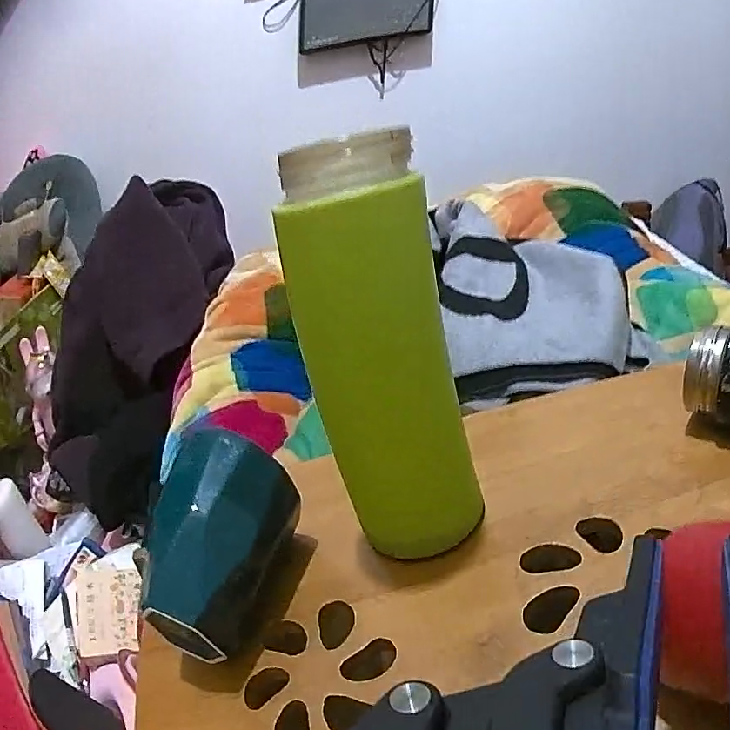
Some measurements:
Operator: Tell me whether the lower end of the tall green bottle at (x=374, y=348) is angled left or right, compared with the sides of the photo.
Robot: right
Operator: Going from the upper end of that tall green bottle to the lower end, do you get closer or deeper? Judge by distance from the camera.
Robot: deeper
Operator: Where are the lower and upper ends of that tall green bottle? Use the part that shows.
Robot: (x=432, y=555) and (x=348, y=136)
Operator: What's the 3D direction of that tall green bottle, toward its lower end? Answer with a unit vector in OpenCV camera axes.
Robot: [0.23, 0.89, 0.39]
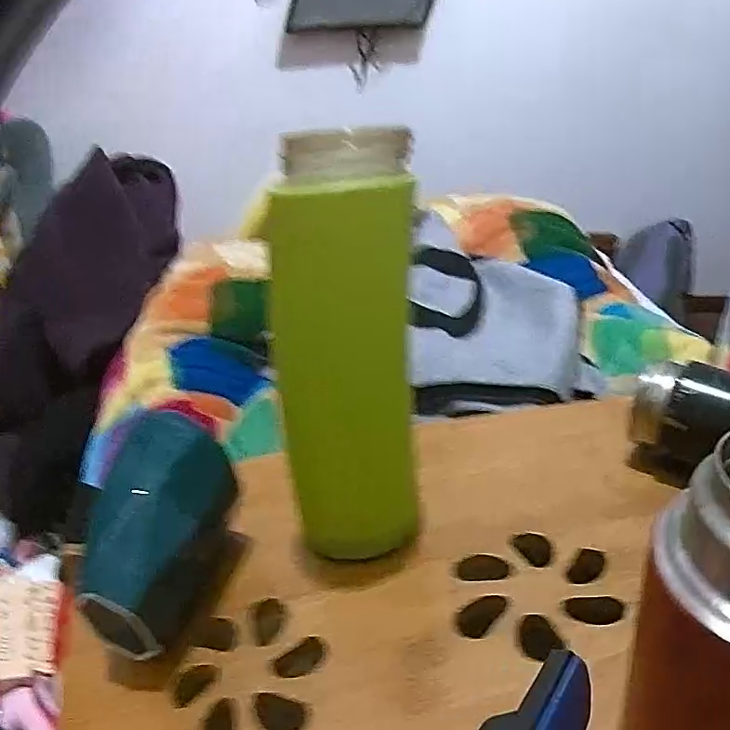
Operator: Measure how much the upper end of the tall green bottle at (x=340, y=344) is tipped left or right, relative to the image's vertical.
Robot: left by 1°
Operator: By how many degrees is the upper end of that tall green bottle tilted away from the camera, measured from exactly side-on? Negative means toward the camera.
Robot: -24
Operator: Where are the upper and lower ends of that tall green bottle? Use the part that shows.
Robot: (x=354, y=128) and (x=364, y=559)
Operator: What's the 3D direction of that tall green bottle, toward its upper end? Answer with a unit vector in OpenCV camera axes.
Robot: [-0.06, -0.92, -0.39]
